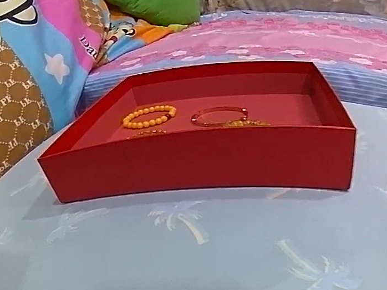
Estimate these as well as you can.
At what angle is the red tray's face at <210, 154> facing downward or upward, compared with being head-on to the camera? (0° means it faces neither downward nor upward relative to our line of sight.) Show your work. Normal (right, down, forward): x=-0.16, y=0.46, z=-0.87
Result: Downward by 29 degrees
